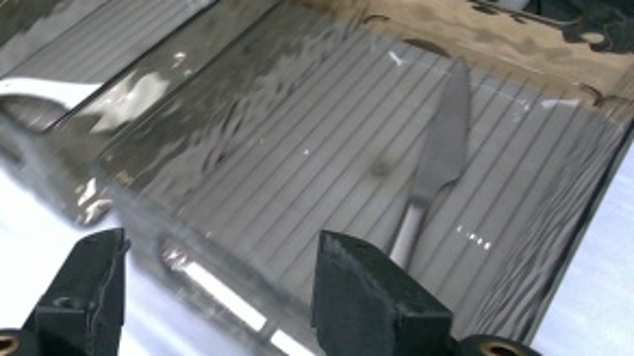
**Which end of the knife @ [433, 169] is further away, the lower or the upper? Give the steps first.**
Ends: upper [475, 61]; lower [395, 265]
Axis, lower to upper (right, down, forward): (0.35, -0.69, 0.63)
Result: the upper end

